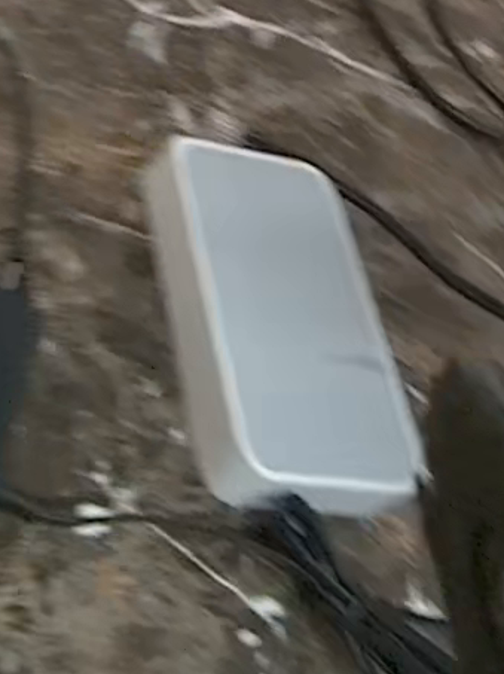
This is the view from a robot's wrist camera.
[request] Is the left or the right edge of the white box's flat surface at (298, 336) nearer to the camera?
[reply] The left edge
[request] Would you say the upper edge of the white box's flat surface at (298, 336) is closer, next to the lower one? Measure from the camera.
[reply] No
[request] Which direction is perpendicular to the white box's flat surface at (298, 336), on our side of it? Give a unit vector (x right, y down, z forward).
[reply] [0.58, -0.39, -0.72]
